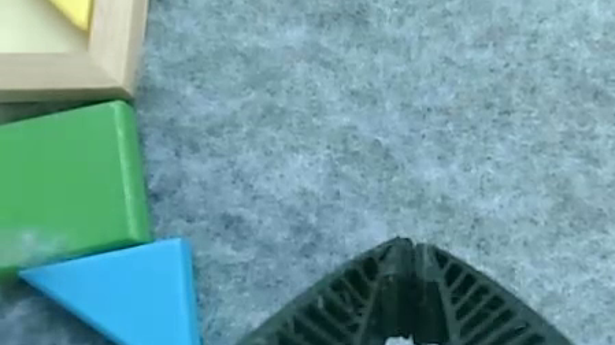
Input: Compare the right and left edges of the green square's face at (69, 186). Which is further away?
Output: the left edge
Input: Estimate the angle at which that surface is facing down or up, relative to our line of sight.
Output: 15 degrees up
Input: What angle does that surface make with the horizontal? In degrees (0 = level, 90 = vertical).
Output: 1 degree
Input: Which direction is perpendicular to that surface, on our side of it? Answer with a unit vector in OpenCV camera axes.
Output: [-0.17, -0.24, -0.96]
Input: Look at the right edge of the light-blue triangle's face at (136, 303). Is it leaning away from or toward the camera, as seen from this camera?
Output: toward the camera
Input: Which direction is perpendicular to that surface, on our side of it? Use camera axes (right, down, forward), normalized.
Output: [-0.14, -0.22, -0.96]
